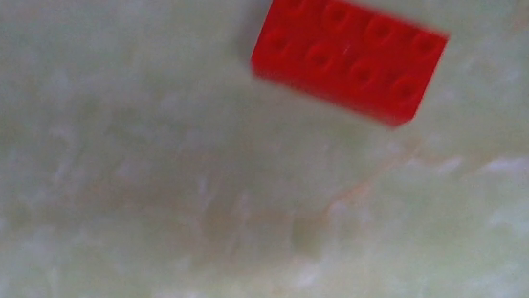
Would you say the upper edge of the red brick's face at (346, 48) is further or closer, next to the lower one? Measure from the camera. further
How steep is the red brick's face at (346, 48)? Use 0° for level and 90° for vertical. 2°
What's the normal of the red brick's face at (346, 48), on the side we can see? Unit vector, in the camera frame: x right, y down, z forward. (0.00, -0.09, -1.00)
